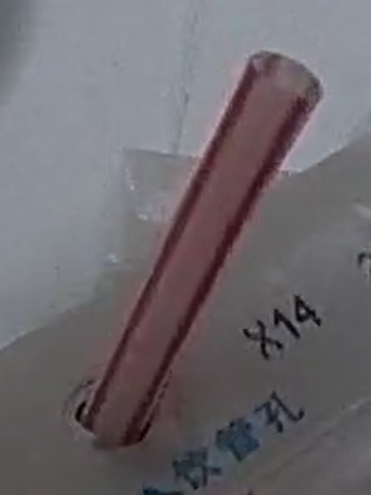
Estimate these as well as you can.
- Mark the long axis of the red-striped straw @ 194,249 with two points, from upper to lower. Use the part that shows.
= 291,59 and 101,443
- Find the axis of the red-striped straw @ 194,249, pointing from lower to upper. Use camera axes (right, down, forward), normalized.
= [0.38, -0.78, -0.50]
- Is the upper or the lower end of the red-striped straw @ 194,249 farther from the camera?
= The lower end.
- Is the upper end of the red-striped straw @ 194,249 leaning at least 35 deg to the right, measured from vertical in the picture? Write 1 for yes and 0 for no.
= 0
